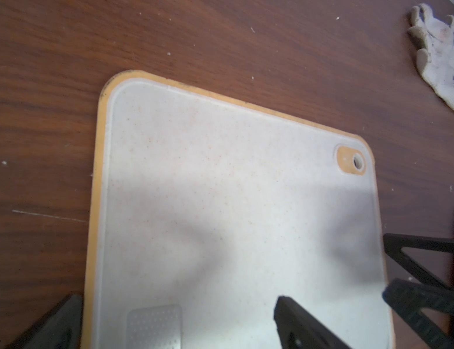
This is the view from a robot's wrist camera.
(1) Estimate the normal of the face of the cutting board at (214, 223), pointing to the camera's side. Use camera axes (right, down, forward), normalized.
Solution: [0.56, -0.17, -0.81]
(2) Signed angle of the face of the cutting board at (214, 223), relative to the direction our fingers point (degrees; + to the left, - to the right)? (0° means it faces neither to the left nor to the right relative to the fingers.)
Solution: -24
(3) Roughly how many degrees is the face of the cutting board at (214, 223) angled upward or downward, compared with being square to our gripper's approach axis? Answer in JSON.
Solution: {"direction": "up", "degrees": 34}
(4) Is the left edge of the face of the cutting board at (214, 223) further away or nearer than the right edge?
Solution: nearer
